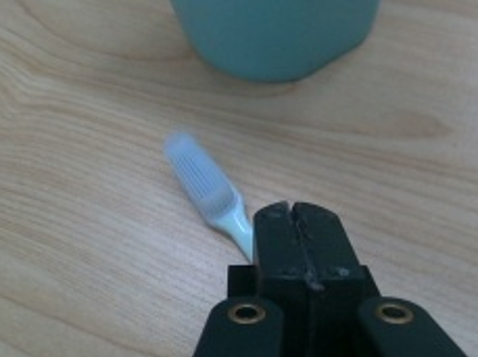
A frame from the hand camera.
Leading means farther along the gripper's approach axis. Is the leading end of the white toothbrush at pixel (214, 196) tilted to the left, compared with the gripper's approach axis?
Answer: yep
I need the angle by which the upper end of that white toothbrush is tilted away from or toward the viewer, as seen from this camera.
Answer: 29 degrees away
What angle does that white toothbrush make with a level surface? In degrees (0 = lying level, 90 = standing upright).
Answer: 3 degrees
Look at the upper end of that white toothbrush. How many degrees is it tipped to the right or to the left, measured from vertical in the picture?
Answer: 36 degrees left
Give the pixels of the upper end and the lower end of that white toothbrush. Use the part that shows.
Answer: (170, 136) and (257, 255)
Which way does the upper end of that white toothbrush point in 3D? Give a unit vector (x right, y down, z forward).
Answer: [-0.54, -0.70, 0.48]
